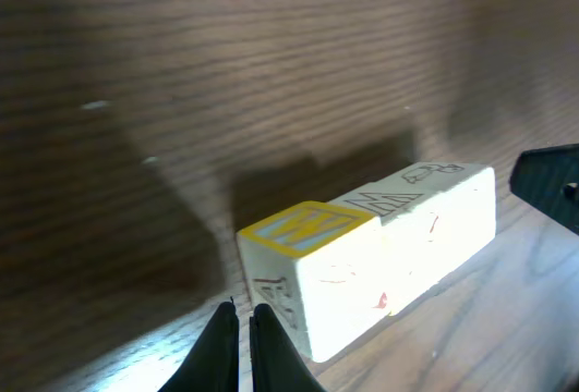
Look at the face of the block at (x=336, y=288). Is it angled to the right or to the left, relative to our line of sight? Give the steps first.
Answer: Normal (right, down, forward): (0.59, 0.13, -0.80)
Result: right
